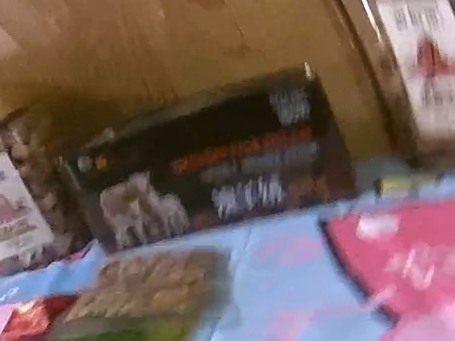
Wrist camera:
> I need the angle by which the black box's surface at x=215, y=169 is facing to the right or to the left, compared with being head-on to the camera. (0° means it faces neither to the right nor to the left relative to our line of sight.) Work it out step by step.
Normal (right, down, forward): [-0.14, 0.23, -0.96]
Result: left by 9 degrees
